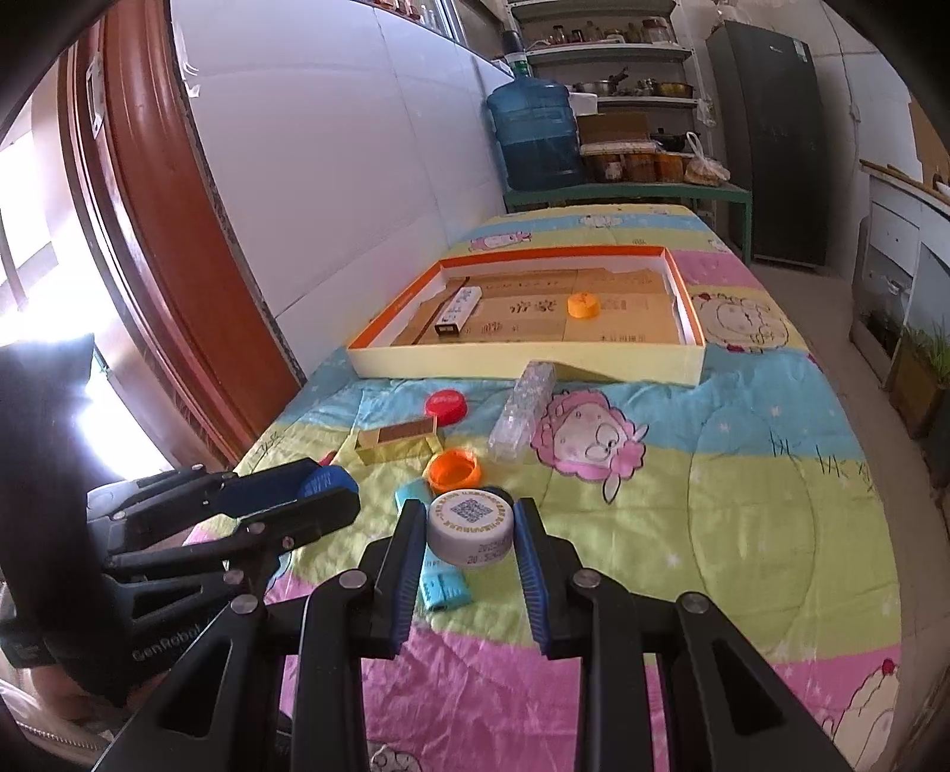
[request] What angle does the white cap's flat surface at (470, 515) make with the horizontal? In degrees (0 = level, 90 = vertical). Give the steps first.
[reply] Normal (right, down, forward): x=-0.01, y=-0.91, z=-0.41
Up: x=-0.23, y=-0.78, z=-0.58
Result: 18 degrees.
